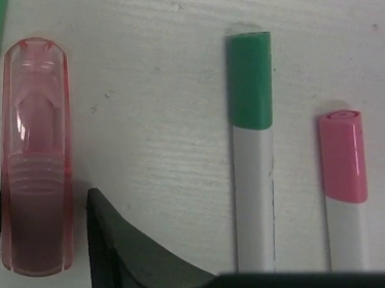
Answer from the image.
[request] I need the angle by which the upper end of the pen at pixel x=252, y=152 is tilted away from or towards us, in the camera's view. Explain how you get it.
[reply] Ends: upper x=247, y=33; lower x=257, y=272
Axis, lower to upper (right, down, forward): x=-0.08, y=-0.96, z=-0.27
Result: 19° towards
